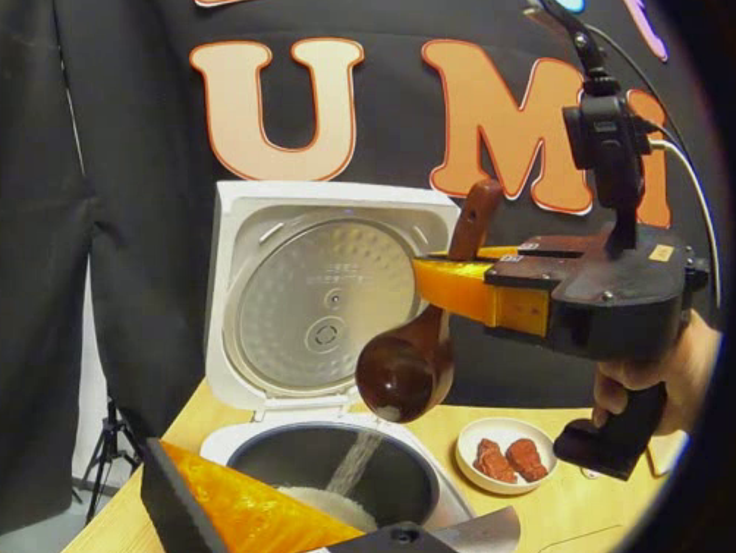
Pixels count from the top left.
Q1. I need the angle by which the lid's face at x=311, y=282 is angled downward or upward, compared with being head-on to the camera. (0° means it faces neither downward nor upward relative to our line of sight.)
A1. Down by 30 degrees

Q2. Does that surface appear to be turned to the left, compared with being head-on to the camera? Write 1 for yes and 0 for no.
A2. 0

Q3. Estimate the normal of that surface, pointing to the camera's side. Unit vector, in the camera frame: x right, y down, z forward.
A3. [0.40, 0.46, -0.79]

